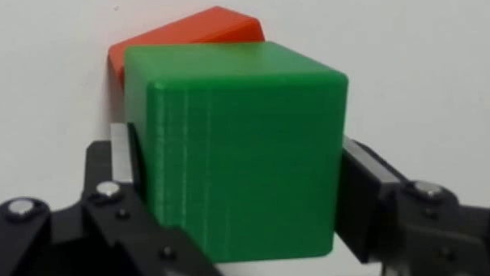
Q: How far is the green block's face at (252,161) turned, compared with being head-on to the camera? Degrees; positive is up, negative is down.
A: -22
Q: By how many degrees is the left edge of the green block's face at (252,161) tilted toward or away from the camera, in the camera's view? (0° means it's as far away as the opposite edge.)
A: 17° toward
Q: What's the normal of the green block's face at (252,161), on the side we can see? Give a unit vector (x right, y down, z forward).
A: [0.27, 0.32, -0.91]
